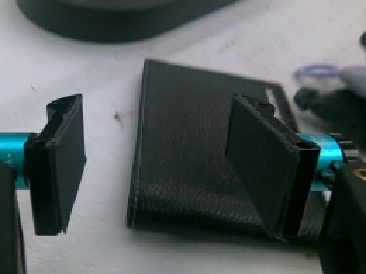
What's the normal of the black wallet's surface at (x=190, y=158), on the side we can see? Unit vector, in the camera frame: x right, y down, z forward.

x=0.25, y=-0.63, z=-0.74

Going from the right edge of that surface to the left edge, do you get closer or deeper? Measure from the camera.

closer

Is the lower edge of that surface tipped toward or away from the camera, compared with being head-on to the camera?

toward

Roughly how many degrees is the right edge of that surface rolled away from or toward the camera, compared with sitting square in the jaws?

away by 7 deg

